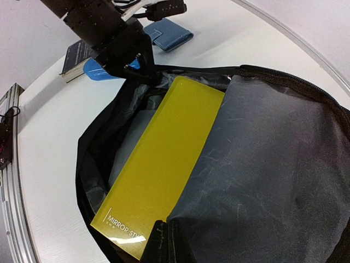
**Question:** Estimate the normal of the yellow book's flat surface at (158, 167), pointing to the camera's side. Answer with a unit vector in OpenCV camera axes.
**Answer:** [-0.17, -0.35, -0.92]

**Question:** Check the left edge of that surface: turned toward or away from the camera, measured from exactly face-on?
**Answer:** away from the camera

